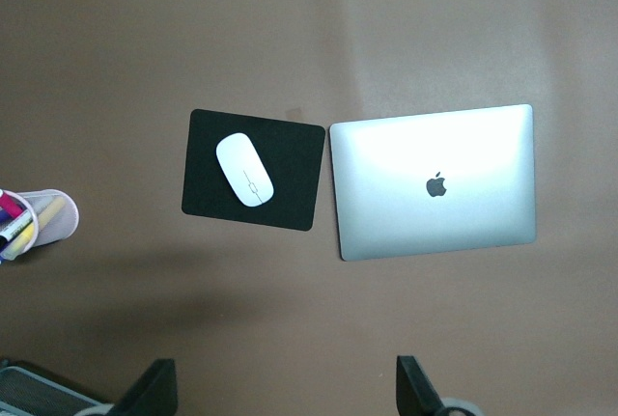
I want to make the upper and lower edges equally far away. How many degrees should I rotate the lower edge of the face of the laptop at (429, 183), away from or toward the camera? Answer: Turn it toward the camera by 1°.
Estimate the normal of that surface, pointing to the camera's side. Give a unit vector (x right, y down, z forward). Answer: (-0.02, 0.08, -1.00)
